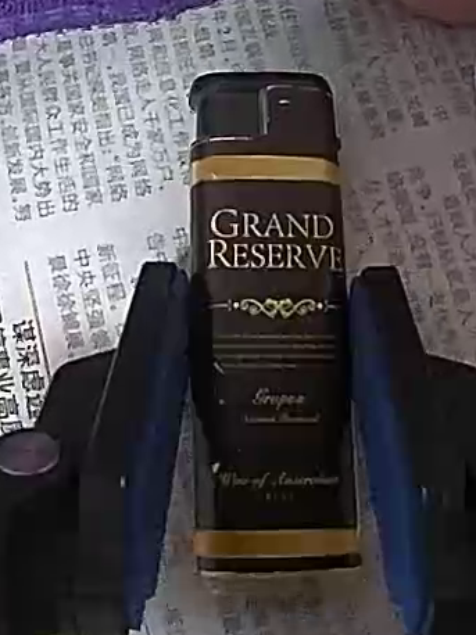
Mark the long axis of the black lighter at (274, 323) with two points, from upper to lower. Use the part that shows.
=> (271, 72) and (278, 572)
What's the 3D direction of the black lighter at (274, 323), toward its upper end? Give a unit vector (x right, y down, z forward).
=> x=0.00, y=-0.98, z=0.20
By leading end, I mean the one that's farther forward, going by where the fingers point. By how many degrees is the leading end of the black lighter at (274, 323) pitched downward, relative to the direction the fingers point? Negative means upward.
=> -47
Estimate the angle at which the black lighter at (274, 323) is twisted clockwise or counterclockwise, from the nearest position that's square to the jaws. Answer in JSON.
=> {"direction": "CCW", "degrees": 1}
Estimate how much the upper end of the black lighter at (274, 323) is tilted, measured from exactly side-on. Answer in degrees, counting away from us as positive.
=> 12
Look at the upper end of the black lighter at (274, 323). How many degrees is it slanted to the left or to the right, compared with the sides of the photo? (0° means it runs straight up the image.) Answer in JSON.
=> {"direction": "left", "degrees": 1}
